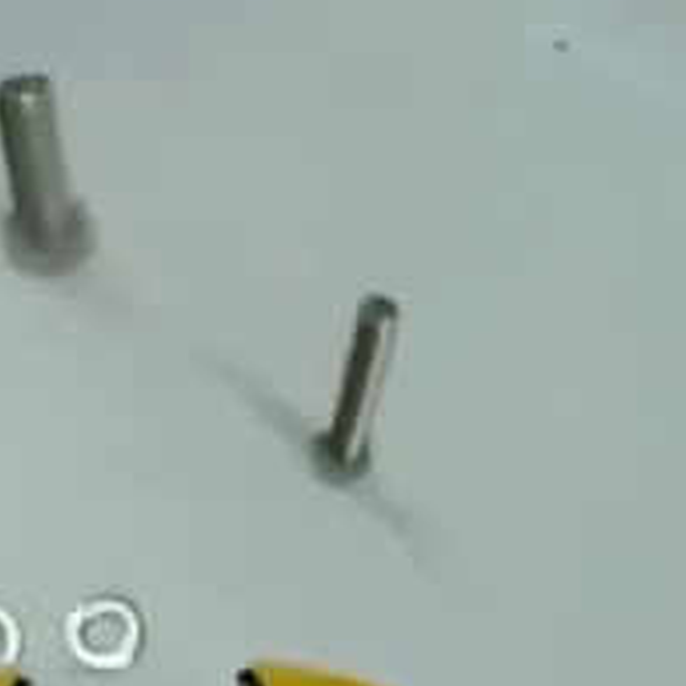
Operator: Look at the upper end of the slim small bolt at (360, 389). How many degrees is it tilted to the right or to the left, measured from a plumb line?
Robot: 1° to the left
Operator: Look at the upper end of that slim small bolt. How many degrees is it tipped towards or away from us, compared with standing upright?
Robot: 0°
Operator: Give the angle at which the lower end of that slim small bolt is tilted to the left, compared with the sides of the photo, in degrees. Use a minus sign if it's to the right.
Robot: 14
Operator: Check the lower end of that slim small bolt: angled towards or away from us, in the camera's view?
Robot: away from us
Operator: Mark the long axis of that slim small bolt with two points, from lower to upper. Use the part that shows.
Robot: (335, 481) and (383, 295)
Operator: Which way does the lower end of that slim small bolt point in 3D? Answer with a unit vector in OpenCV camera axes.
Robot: [-0.14, 0.68, 0.72]
